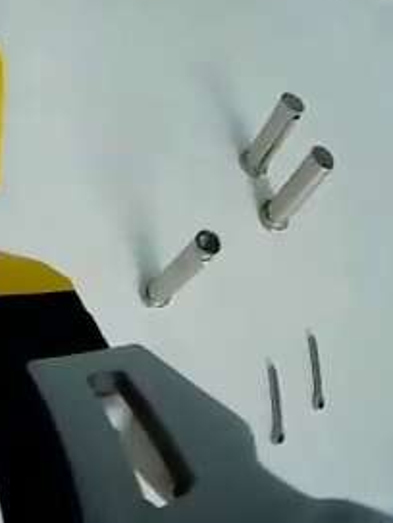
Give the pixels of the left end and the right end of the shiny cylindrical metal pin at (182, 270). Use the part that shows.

(146, 303) and (215, 234)

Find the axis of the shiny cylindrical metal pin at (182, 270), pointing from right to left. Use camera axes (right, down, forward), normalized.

[-0.45, 0.43, 0.78]

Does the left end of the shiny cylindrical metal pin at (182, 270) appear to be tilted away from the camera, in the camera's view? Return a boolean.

true

